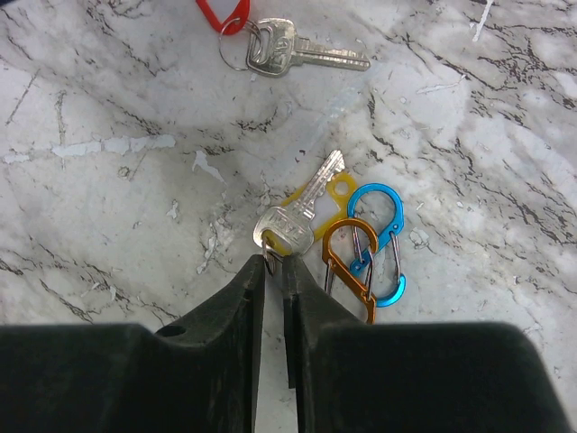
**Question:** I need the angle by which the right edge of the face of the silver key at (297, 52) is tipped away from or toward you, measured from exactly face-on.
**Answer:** toward by 4°

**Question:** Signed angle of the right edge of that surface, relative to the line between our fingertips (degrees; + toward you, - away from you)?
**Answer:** 6

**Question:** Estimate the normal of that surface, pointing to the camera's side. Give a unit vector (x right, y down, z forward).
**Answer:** x=-0.09, y=0.00, z=-1.00

